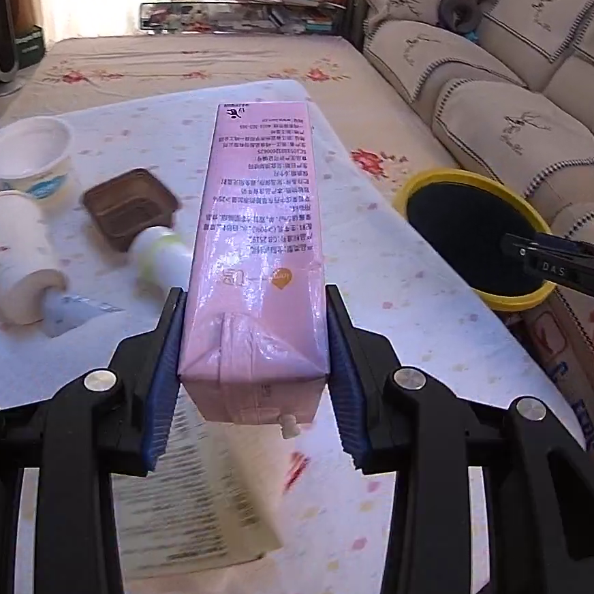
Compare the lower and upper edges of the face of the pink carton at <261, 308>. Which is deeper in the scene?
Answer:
Upper
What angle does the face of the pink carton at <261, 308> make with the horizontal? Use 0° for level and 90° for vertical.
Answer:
12 deg
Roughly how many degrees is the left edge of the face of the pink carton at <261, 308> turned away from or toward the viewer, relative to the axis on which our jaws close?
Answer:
3 deg away
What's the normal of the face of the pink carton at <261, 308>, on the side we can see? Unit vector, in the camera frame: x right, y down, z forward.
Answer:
[0.06, -0.42, -0.90]
